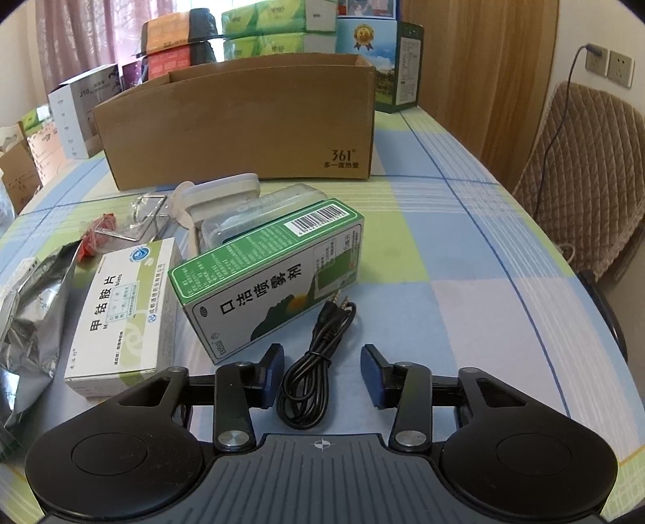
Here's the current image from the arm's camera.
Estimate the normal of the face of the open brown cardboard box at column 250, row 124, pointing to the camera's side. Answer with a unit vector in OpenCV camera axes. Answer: [-0.04, 0.71, -0.70]
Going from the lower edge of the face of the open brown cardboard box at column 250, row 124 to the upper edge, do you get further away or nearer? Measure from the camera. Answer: nearer
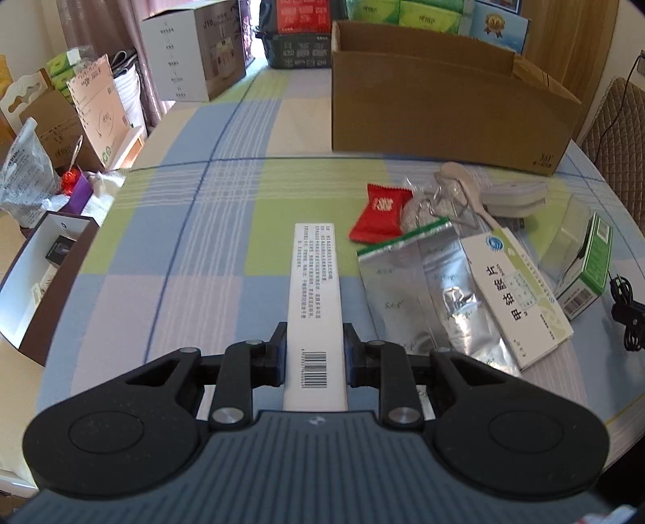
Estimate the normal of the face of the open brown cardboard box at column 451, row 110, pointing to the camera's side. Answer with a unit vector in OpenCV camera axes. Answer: [-0.04, 0.84, -0.55]
